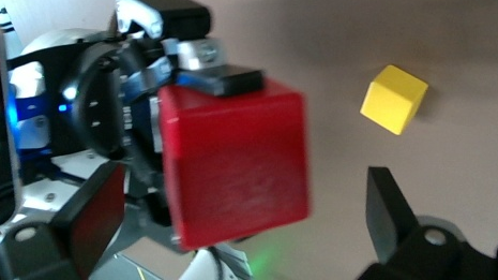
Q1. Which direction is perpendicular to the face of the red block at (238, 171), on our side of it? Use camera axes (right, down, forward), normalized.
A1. (0.27, 0.29, -0.92)

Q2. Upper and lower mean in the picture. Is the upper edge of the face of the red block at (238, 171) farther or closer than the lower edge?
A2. closer

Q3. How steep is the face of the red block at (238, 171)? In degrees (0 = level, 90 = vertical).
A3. 61°

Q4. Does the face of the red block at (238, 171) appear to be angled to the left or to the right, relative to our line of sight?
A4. right

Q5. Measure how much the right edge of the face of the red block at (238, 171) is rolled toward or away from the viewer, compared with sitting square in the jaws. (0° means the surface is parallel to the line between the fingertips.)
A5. away by 19°

